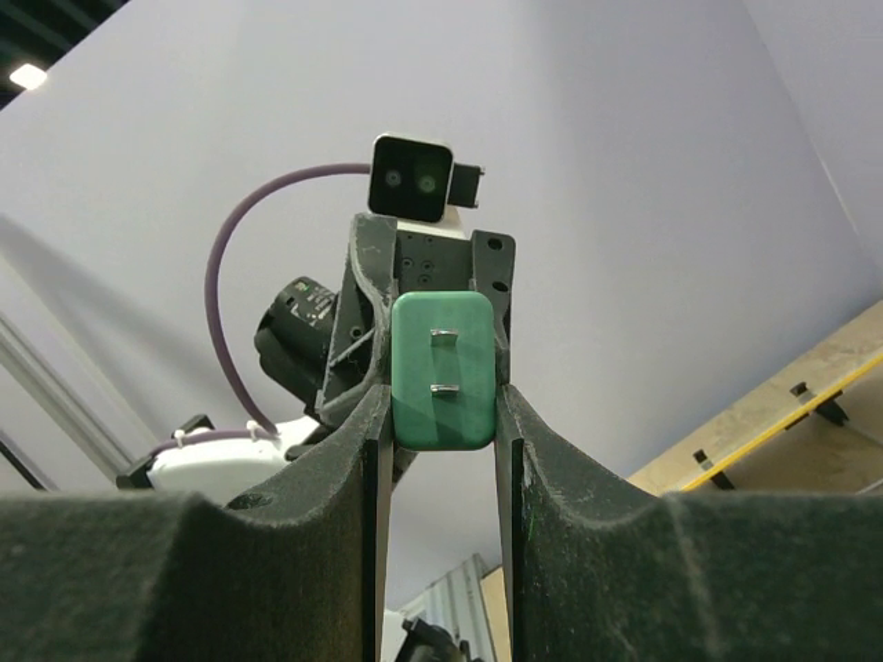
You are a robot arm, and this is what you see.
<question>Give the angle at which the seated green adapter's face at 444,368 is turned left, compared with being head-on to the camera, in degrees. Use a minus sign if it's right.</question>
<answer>-4</answer>
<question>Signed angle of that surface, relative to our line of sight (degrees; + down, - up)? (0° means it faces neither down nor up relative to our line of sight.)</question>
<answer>-12</answer>
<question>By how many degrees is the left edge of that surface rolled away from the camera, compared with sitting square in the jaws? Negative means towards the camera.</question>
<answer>-5</answer>
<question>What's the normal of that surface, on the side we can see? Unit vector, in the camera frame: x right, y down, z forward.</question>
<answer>(0.06, -0.27, -0.96)</answer>
